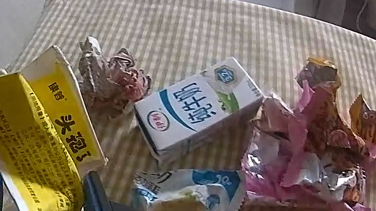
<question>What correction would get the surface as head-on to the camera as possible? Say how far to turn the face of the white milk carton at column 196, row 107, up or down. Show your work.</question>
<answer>Normal (right, down, forward): (0.05, -0.52, -0.85)
Result: turn it down by 31°</answer>
